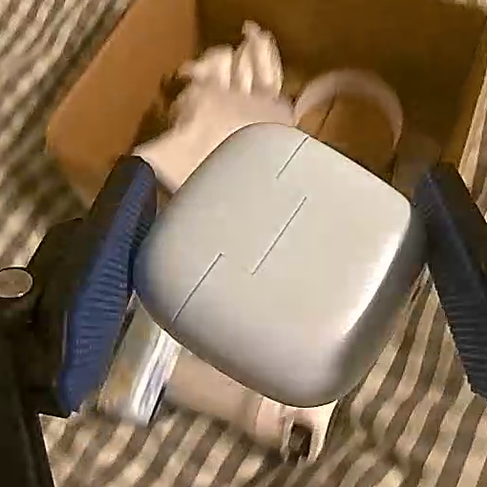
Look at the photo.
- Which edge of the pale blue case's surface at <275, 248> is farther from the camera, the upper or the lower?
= the upper edge
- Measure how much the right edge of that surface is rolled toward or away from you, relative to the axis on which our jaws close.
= away from me by 8°
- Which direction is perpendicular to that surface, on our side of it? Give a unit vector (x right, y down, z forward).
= (0.09, -0.33, -0.94)
